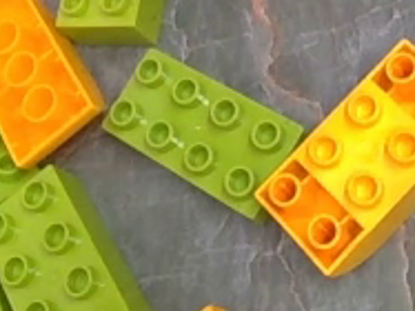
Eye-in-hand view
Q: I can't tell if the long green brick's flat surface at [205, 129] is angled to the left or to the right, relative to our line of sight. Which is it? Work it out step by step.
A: Normal (right, down, forward): x=-0.38, y=-0.26, z=-0.89
Result: Left
